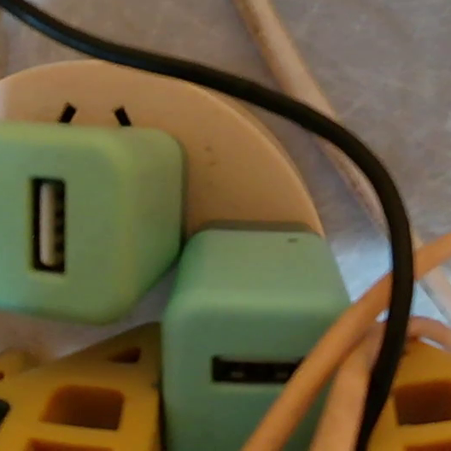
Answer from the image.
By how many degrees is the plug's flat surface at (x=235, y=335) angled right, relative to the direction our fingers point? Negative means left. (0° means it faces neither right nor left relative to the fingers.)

-6

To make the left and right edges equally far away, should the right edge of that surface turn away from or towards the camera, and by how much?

turn it 7 deg away from the camera

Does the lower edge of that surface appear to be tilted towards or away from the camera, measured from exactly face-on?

away

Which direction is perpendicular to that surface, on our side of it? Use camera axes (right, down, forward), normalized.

[-0.12, 0.22, -0.97]

